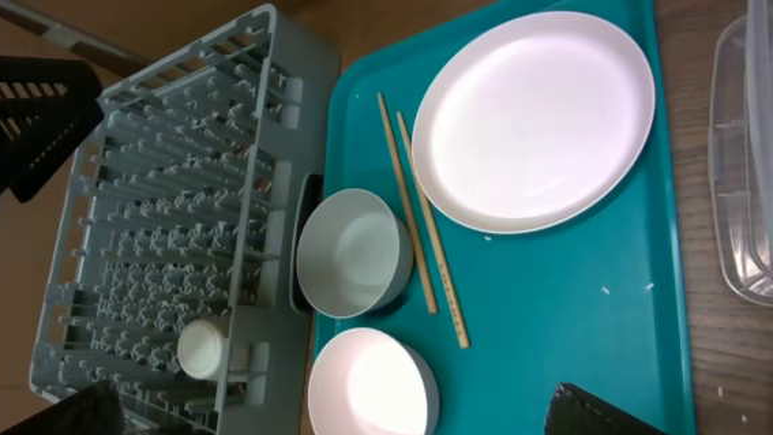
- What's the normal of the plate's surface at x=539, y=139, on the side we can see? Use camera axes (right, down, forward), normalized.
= x=-0.53, y=-0.22, z=-0.82
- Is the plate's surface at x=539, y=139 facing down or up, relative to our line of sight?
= Up
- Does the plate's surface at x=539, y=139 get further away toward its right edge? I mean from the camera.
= No
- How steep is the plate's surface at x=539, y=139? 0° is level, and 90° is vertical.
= 2°
